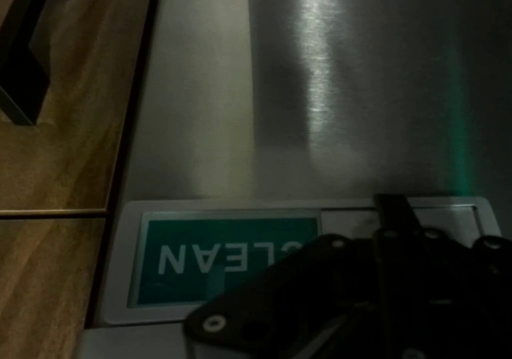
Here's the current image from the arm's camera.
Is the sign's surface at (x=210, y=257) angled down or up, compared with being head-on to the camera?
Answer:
up
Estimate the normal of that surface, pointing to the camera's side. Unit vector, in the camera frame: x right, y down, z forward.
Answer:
[0.01, -0.46, -0.89]
